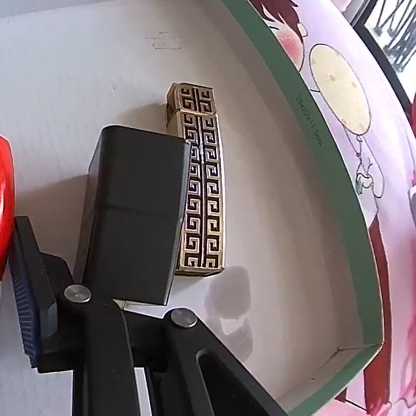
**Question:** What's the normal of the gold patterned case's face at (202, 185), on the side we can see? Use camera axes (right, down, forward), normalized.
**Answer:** x=0.45, y=-0.30, z=-0.84

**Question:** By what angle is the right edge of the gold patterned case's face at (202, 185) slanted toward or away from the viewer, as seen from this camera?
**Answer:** 27 deg away.

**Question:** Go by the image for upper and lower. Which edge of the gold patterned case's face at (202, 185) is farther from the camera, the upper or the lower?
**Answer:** Upper.

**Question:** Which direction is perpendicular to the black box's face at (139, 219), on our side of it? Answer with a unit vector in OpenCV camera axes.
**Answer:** x=0.46, y=-0.18, z=-0.87

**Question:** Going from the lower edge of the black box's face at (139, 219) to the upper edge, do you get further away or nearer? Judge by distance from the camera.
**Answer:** Further away.

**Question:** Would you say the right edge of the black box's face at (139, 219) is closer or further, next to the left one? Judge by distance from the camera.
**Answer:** Further.

